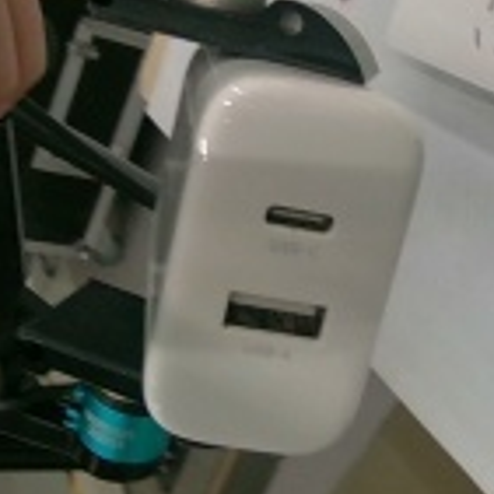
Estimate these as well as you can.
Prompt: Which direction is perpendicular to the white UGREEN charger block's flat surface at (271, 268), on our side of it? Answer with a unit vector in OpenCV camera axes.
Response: x=0.01, y=0.35, z=-0.94

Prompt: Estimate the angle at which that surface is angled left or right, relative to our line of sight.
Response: Right by 2°

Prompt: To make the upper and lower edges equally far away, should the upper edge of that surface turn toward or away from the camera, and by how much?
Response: Turn it away from the camera by 22°

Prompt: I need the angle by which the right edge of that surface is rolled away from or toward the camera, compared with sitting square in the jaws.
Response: Toward by 1°

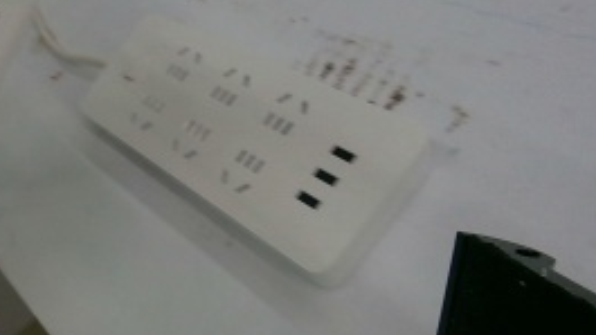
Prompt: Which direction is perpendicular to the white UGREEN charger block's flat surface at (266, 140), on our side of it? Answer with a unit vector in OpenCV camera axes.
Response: x=-0.26, y=-0.43, z=-0.87

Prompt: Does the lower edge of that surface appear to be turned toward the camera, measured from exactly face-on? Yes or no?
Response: Yes

